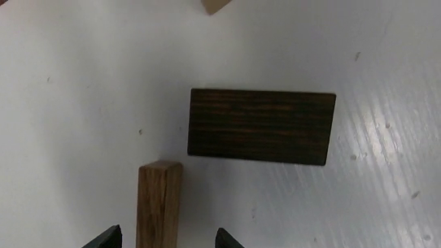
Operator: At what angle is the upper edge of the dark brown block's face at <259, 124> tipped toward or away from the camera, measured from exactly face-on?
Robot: Toward the camera by 1°
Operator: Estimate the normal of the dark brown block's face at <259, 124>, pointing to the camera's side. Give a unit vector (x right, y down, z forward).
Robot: x=-0.12, y=0.01, z=-0.99
